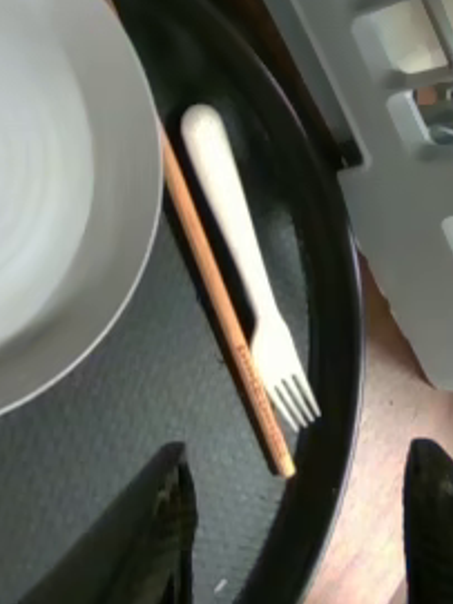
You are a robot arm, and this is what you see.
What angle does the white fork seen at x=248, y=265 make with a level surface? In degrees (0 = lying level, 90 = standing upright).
0°
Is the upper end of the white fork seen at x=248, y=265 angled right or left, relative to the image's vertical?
left
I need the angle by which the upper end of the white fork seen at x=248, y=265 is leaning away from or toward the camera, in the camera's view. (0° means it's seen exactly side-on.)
14° toward
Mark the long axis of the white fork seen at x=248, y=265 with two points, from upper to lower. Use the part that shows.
x=196, y=105 and x=301, y=427
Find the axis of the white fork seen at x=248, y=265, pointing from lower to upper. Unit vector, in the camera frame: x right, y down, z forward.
[-0.31, -0.91, -0.27]
